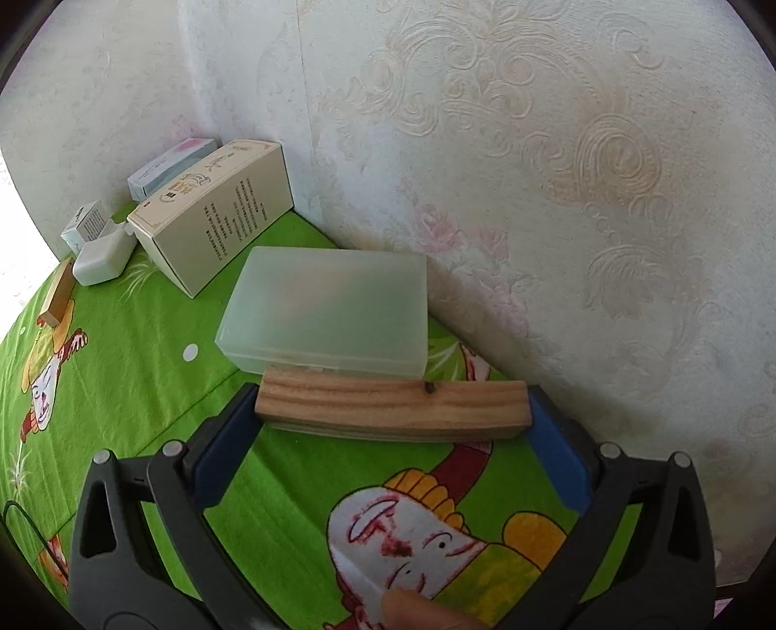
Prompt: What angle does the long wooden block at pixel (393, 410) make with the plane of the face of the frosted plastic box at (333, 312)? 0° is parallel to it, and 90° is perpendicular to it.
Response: 0°.

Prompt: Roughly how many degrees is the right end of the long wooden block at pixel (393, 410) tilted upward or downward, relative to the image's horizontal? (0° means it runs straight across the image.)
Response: 3° downward.

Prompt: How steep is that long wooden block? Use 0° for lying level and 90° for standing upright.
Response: 1°.

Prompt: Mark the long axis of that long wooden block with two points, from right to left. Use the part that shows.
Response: (531, 410) and (256, 394)

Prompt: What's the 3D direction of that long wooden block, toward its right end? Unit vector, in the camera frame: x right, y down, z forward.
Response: [1.00, 0.06, -0.01]

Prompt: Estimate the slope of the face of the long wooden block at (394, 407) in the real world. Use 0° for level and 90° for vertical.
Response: 1°.

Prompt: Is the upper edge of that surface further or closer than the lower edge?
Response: Further.

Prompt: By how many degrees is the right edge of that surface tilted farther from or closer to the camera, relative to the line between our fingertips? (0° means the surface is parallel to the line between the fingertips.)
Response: 2° farther from the camera.

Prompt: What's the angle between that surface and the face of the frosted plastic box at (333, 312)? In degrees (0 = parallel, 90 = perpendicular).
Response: 1°.

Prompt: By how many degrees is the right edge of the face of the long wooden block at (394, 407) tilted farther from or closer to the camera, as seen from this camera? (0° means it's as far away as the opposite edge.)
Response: 3° farther from the camera.

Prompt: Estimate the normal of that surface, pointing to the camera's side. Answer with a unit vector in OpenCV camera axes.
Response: [0.02, -0.55, -0.83]

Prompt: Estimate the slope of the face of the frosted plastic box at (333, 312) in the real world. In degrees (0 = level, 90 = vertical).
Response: 2°.

